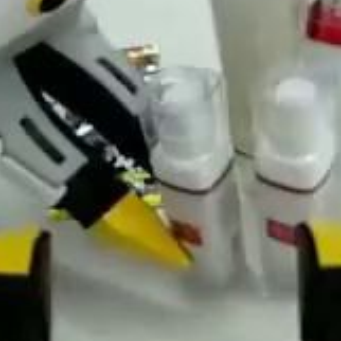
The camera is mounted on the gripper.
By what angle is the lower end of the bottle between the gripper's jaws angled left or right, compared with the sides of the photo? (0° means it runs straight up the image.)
8 degrees right
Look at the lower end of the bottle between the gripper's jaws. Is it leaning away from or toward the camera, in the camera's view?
Away
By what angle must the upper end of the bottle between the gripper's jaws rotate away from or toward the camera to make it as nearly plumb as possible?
Turn it 4 degrees toward the camera
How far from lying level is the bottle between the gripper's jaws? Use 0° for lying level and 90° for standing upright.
85 degrees
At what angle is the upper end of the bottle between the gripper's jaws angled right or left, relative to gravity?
2 degrees right
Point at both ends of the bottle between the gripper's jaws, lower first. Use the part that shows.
(215, 287) and (182, 65)
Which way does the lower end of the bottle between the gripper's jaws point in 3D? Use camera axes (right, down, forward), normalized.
(0.14, 0.77, 0.63)
